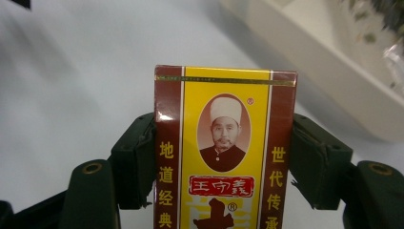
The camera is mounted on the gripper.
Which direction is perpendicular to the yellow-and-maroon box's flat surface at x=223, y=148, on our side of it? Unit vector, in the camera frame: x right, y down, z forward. x=-0.01, y=0.10, z=-1.00
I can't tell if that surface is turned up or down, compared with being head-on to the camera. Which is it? Down
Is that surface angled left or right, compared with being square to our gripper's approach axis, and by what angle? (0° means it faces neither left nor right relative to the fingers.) 1 degree left
